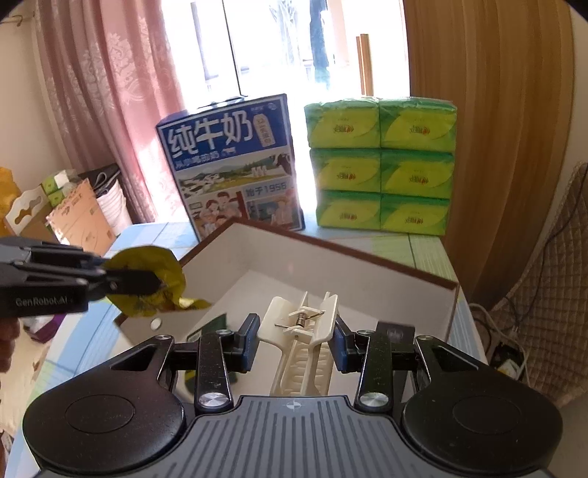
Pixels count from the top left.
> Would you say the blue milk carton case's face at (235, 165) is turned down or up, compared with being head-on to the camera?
Down
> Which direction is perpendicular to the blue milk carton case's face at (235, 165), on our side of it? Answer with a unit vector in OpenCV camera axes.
x=0.15, y=0.59, z=-0.79
